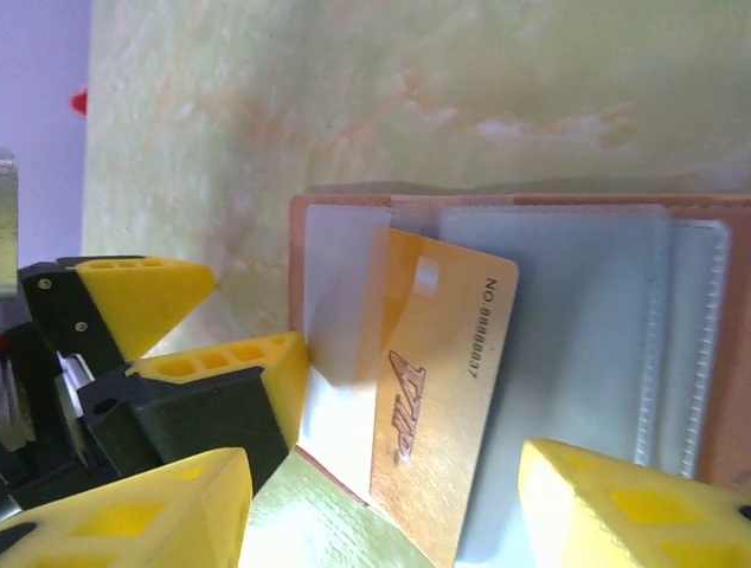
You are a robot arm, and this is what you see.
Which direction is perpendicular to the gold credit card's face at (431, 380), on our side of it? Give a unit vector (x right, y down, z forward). (-0.75, 0.03, -0.66)
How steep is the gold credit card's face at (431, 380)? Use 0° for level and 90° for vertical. 2 degrees
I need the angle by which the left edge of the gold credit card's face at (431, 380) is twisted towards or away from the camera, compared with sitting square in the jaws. Away by 48 degrees
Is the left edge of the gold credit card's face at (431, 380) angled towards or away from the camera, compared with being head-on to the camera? Away
